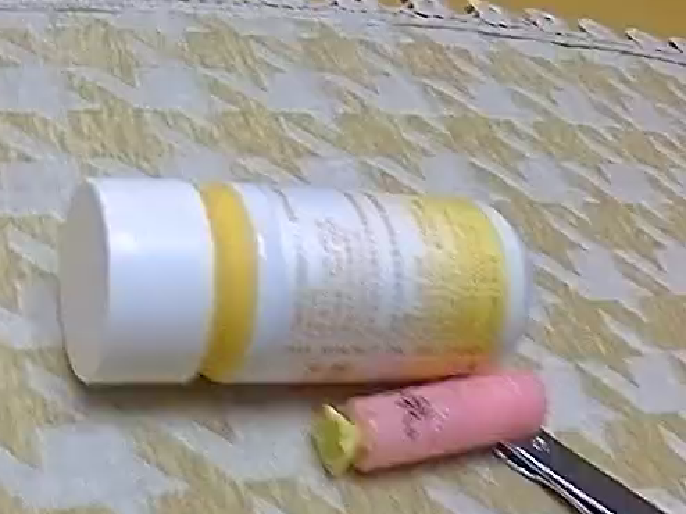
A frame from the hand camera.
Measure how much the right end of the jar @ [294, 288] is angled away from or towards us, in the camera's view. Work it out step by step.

Ends: right [528, 295]; left [59, 286]
Axis, left to right (right, down, forward): x=0.87, y=0.03, z=0.49
Result: Away by 28°

